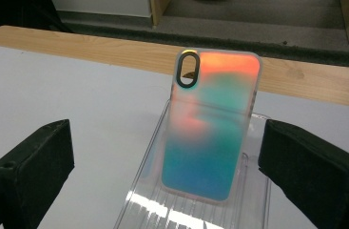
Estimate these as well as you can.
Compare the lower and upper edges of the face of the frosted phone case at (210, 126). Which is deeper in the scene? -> The lower edge.
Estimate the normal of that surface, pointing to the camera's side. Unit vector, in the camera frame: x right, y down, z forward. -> [-0.17, 0.21, -0.96]
